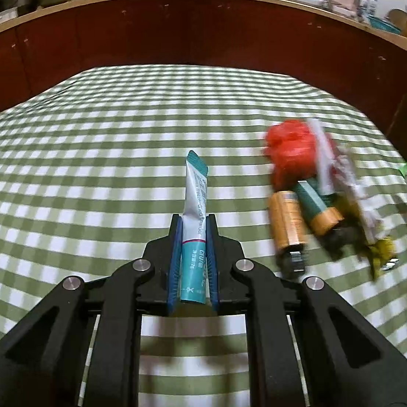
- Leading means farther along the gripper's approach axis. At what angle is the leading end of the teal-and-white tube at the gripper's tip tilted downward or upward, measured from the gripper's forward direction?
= Upward by 32°.
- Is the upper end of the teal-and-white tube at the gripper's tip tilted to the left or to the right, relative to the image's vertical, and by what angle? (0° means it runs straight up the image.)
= To the right by 2°.
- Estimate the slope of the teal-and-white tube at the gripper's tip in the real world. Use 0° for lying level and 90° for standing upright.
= 3°.
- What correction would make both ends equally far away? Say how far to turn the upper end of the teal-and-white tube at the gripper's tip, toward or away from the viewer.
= Turn it toward the viewer by 31°.
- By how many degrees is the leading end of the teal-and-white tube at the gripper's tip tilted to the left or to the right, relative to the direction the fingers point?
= To the right by 2°.
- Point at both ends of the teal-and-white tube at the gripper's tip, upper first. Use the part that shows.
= (197, 150) and (192, 303)
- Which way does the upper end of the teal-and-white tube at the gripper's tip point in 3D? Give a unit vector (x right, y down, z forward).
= [0.01, -0.84, 0.55]
